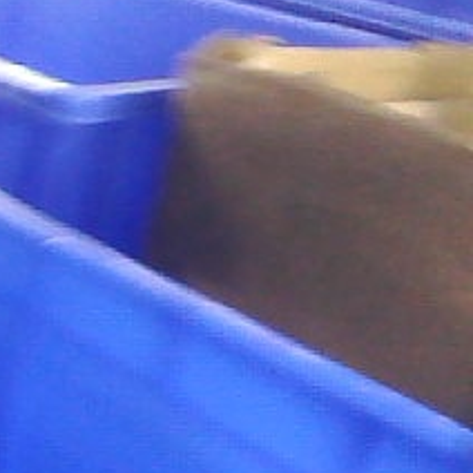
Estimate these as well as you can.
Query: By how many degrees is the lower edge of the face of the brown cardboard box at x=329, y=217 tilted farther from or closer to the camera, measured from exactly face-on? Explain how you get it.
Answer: Normal (right, down, forward): (-0.74, -0.01, -0.67)
Result: Closer to the camera by 2 degrees
